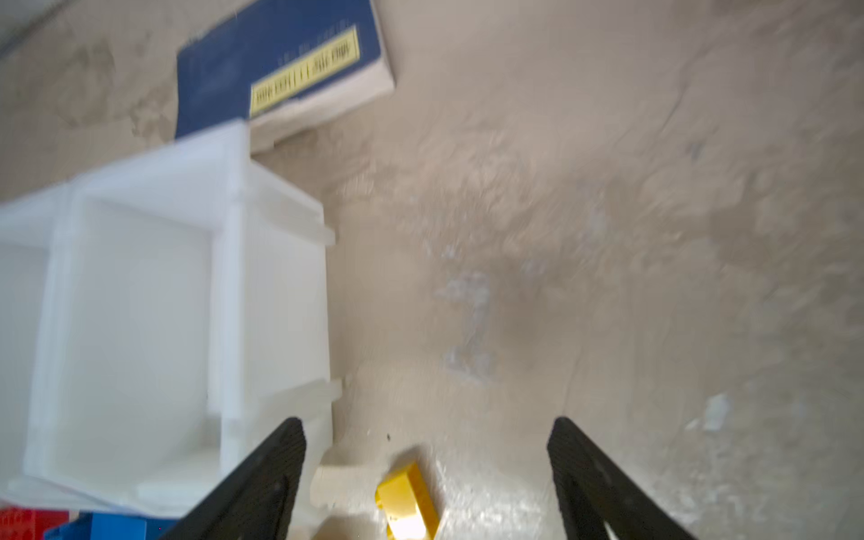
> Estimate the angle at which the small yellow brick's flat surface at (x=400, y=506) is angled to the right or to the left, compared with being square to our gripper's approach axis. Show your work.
Normal (right, down, forward): (-0.22, -0.10, -0.97)
Fingers: (-0.02, -0.46, 0.89)
Result: To the left by 17°
